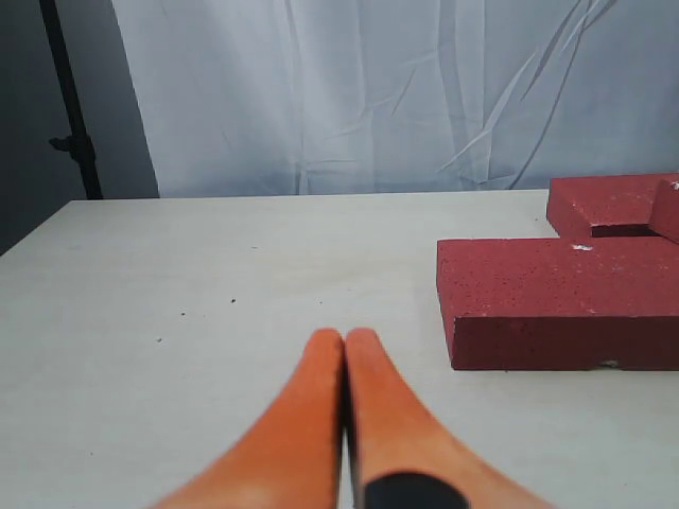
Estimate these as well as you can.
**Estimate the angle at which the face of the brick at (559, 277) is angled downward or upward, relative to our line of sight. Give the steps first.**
Normal (right, down, forward): [-0.05, -0.87, -0.50]
Result: Up by 59°

